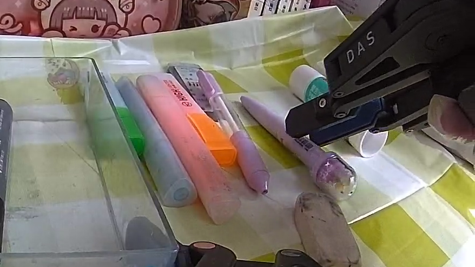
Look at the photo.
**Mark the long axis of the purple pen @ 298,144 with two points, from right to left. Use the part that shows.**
352,194 and 240,97

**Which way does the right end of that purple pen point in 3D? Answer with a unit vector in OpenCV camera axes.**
x=0.44, y=0.41, z=-0.80

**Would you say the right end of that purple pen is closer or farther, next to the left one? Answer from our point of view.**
closer

